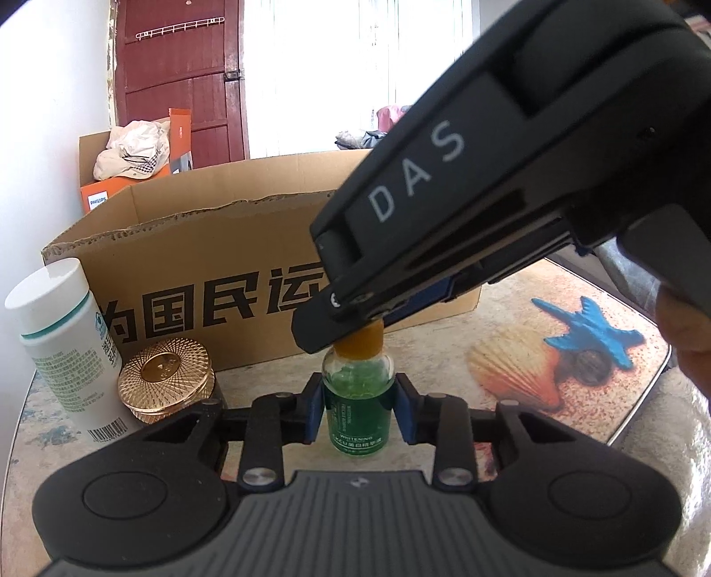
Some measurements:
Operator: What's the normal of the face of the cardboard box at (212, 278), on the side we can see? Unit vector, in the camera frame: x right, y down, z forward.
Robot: x=0.35, y=0.48, z=-0.81
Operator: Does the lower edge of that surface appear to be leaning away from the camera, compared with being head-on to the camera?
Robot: Yes
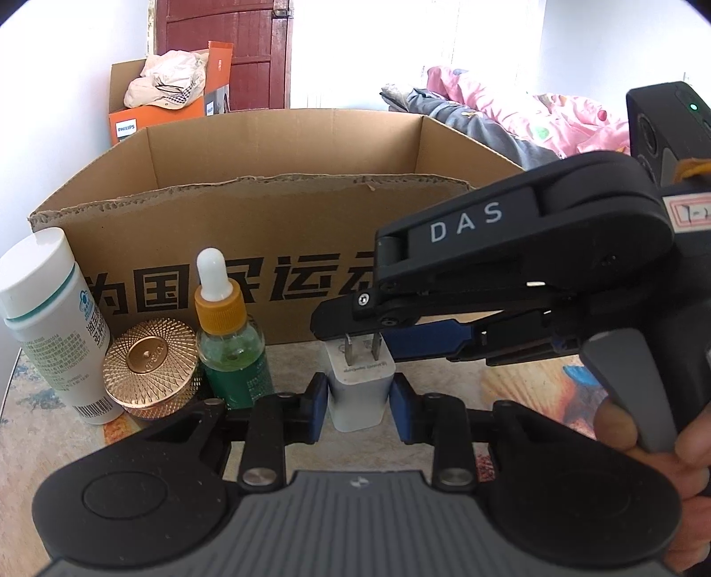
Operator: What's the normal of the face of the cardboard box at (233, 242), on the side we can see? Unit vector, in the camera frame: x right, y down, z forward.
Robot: x=0.21, y=0.64, z=-0.74
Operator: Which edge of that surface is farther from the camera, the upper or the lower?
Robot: The lower edge
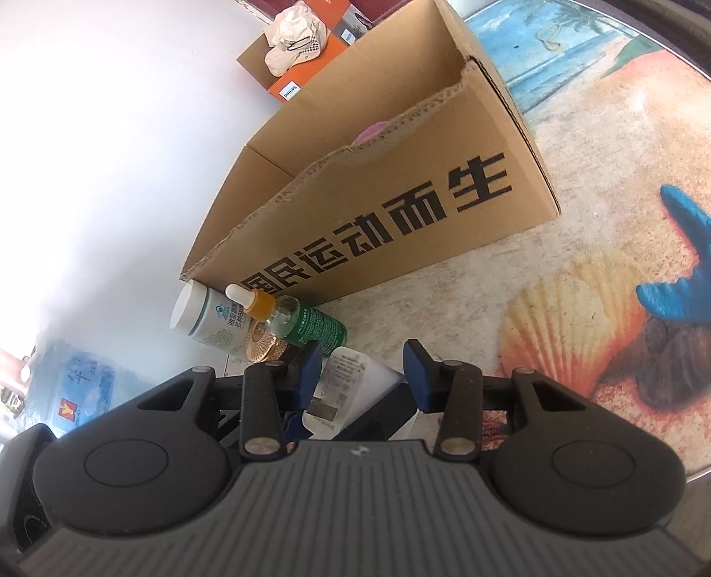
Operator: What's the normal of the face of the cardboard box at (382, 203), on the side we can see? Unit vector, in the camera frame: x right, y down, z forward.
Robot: x=-0.09, y=0.89, z=-0.45
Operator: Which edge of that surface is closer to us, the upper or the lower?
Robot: The upper edge
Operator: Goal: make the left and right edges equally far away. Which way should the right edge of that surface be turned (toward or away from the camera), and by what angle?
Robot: Turn it away from the camera by 4 deg
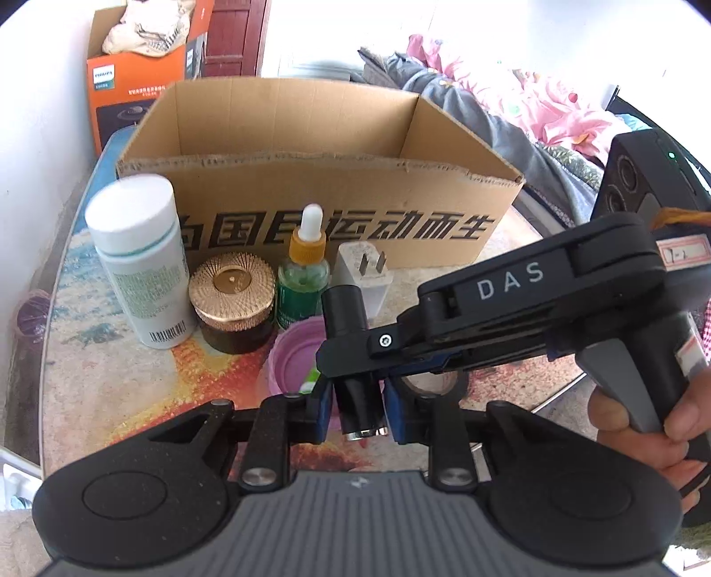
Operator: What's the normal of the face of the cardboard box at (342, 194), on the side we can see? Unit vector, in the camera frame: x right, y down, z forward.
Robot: x=0.28, y=0.77, z=-0.58
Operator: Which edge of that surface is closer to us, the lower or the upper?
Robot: The upper edge
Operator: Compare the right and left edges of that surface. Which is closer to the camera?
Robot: The left edge
